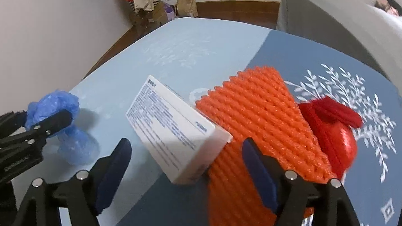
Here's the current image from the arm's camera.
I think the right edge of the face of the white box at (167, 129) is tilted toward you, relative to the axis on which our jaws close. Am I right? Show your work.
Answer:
Normal (right, down, forward): x=-0.53, y=-0.26, z=-0.81
Line between the fingertips: x=1.00, y=0.00, z=0.08
Result: yes
